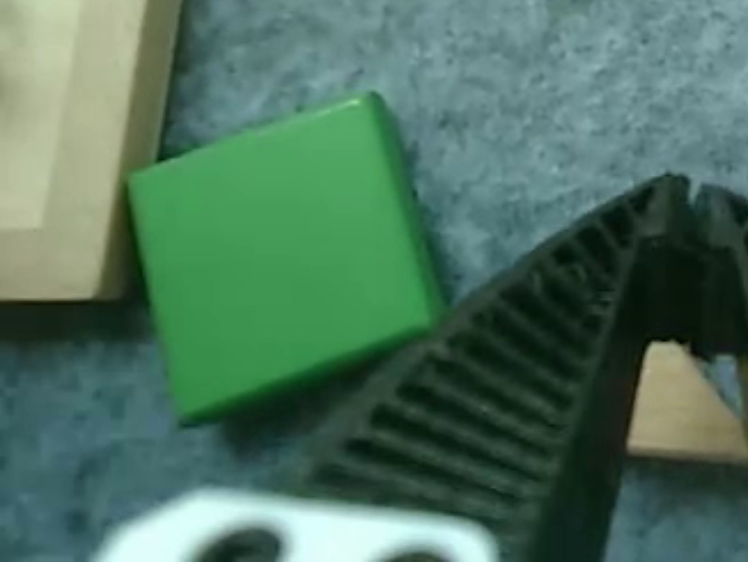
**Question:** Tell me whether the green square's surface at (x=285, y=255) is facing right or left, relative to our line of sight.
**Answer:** Left

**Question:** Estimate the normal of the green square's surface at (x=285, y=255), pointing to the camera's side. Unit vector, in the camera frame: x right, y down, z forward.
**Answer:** [-0.35, -0.06, -0.93]

